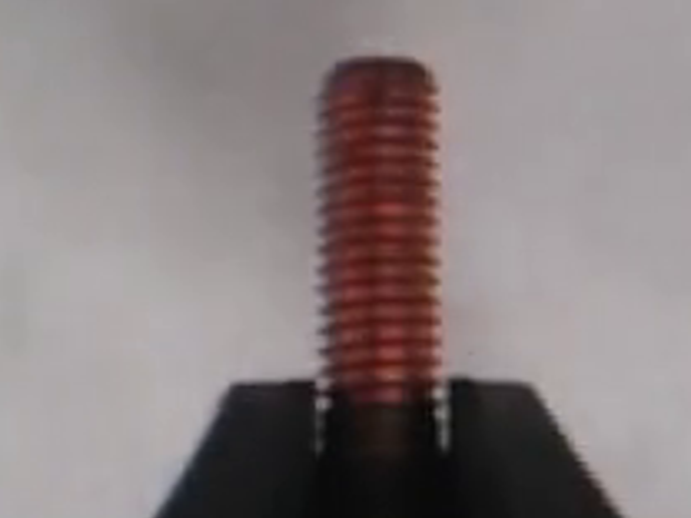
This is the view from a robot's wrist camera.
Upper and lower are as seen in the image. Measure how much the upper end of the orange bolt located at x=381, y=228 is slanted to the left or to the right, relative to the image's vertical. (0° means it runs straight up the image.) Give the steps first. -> Ends: upper x=378, y=58; lower x=383, y=403
Result: left by 1°
